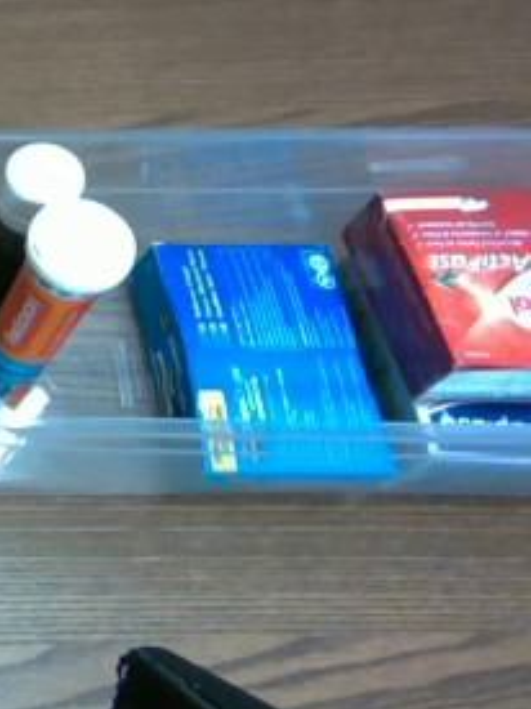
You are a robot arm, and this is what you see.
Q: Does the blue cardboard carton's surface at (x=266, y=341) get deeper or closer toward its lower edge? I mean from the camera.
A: closer
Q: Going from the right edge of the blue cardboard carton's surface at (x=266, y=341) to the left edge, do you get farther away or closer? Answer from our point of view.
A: closer
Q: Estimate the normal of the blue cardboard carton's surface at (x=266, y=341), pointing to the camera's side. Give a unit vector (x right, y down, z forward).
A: [0.48, -0.44, -0.75]
